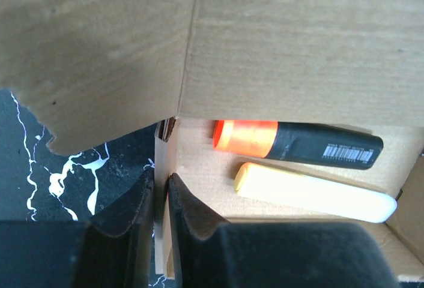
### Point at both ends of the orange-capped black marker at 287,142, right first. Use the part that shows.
381,154 and 213,133

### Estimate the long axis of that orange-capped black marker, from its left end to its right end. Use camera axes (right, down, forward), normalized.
x=0.95, y=0.12, z=0.28

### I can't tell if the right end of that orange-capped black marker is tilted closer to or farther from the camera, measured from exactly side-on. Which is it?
Farther.

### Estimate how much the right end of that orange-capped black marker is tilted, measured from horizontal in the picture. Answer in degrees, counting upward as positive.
-7

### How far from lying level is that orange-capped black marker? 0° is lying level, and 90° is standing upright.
2°.

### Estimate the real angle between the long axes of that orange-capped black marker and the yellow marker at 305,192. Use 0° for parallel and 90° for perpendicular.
6°.

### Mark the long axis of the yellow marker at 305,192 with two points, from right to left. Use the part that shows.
395,211 and 235,178

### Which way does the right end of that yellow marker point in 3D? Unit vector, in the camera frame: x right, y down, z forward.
x=0.93, y=0.21, z=0.28

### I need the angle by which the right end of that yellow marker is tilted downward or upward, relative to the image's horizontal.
Down by 12°.

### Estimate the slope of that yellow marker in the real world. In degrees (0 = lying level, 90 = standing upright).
0°.

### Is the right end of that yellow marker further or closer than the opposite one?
Further.

